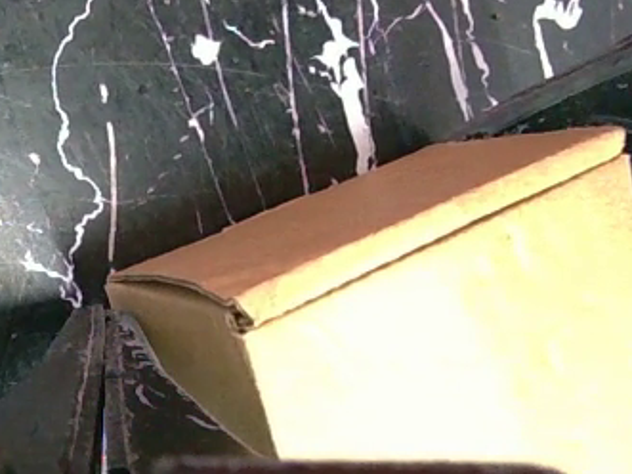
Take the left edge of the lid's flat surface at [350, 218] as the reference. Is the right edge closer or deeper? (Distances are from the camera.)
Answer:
closer
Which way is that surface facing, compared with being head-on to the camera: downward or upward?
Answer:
upward
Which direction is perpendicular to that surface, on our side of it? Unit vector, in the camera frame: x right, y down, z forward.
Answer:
(-0.26, -0.94, -0.22)
